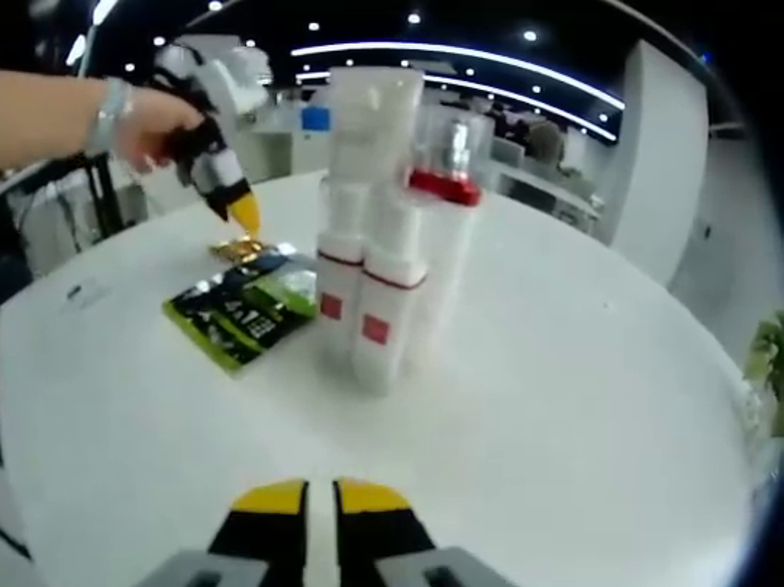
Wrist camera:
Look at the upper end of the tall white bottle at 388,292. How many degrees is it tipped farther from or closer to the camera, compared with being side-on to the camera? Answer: 28 degrees closer to the camera
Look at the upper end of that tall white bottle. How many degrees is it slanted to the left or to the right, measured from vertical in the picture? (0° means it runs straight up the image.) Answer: 8 degrees to the right
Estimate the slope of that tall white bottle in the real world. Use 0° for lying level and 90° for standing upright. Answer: 83 degrees
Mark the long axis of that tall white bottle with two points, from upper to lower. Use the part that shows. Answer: 400,191 and 372,392
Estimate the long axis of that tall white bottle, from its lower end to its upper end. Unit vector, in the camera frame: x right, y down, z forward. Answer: x=0.14, y=-0.89, z=-0.43
